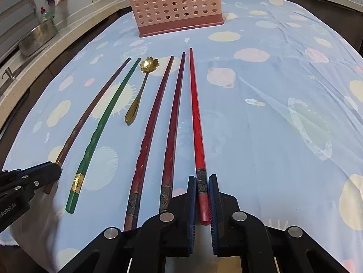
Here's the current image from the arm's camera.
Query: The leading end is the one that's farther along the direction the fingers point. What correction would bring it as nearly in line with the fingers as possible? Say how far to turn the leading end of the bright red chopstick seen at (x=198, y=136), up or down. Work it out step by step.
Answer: Ends: upper (x=190, y=48); lower (x=206, y=225)
Axis, lower to upper (right, down, forward): (-0.01, -0.78, 0.62)
Fingers: (0.11, -0.25, 0.96)
Result: Turn it down by 37 degrees.
